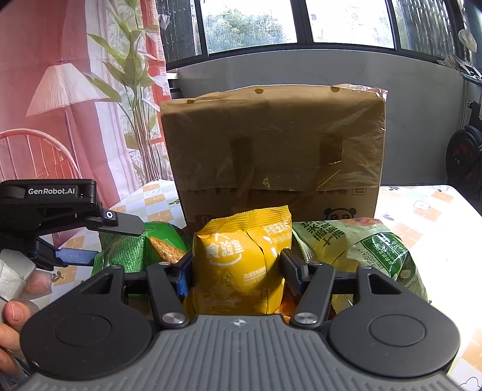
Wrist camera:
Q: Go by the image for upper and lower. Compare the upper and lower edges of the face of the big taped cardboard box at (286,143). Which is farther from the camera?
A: Lower.
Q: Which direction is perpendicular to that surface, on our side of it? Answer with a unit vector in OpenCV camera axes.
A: [-0.24, 0.48, -0.85]
